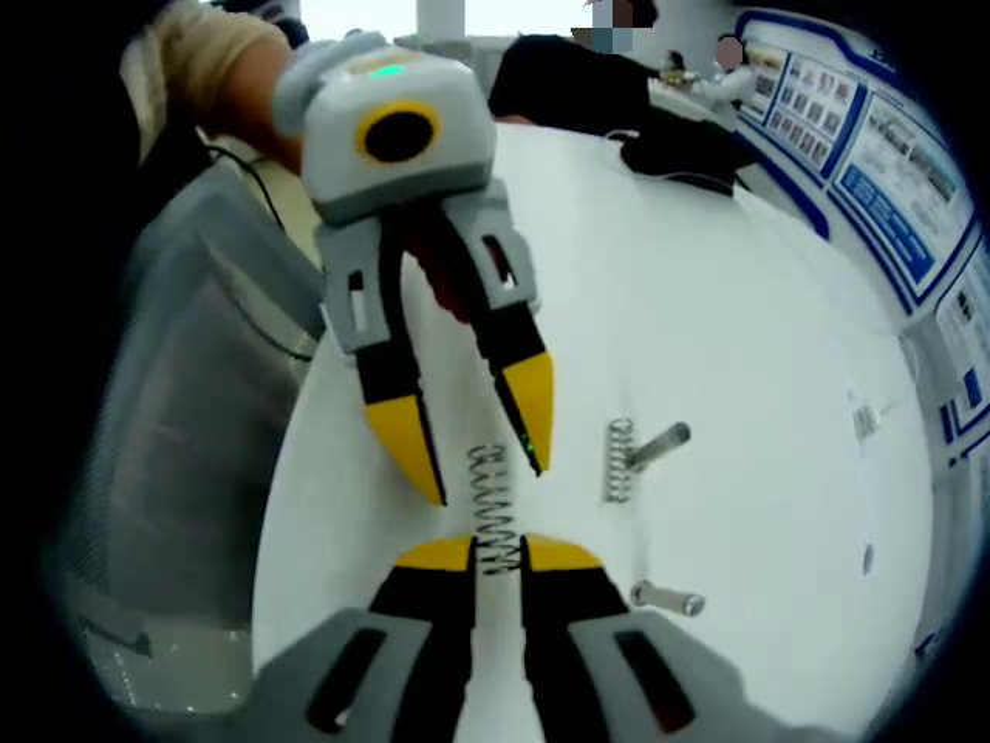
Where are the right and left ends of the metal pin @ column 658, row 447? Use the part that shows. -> column 688, row 427 and column 627, row 466
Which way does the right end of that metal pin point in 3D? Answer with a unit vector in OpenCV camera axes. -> [0.04, -0.49, -0.87]
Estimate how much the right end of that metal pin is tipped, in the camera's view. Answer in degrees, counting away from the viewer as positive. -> -57
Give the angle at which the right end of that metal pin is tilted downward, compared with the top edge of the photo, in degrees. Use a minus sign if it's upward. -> -33
